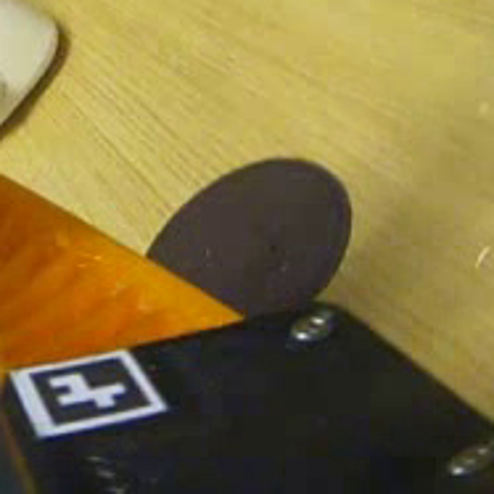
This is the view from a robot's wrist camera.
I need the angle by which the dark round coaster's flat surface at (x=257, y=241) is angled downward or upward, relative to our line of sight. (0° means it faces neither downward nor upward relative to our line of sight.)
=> 21 degrees up
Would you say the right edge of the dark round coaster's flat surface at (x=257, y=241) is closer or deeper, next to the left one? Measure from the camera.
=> Closer
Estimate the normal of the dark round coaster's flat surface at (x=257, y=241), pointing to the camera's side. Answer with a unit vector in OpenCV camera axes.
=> (-0.53, -0.30, -0.80)
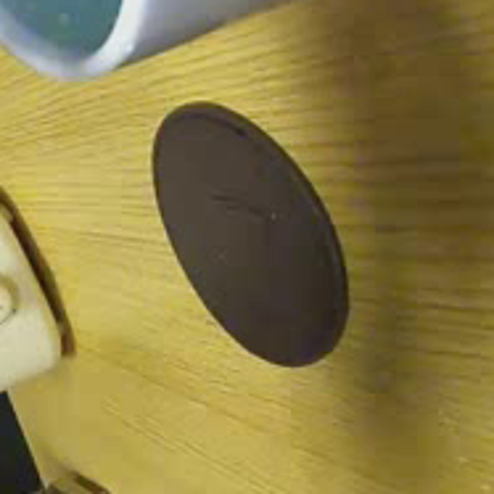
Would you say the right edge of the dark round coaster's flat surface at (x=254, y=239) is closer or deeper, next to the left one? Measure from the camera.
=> Closer
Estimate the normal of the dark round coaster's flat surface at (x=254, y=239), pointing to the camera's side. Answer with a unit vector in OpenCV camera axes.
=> (-0.73, 0.43, -0.52)
